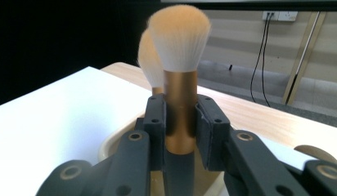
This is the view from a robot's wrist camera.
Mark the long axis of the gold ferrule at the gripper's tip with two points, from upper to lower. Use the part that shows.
(180, 71) and (180, 153)
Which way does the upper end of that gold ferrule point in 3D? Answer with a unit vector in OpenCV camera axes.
[-0.01, -0.98, -0.18]
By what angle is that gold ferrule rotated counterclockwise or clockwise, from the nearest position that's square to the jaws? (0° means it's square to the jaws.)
counterclockwise by 1°
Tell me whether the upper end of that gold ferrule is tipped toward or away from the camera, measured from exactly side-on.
toward
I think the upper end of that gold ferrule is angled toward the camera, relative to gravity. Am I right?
no
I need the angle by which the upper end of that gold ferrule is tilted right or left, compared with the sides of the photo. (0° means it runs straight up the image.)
0°
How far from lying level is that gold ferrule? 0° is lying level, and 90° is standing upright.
65°
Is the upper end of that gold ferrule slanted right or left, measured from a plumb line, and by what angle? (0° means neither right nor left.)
0°
